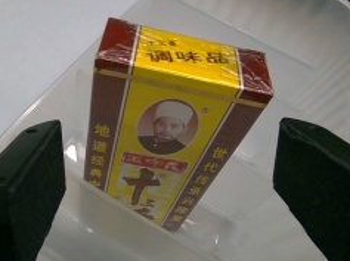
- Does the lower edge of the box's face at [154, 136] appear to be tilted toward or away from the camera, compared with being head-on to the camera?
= away from the camera
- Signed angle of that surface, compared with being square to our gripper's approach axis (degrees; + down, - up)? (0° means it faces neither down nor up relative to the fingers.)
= 28
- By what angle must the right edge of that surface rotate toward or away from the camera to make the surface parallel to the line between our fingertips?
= turn it away from the camera by 6 degrees
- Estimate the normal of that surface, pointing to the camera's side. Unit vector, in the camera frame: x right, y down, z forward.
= x=-0.03, y=0.74, z=-0.67
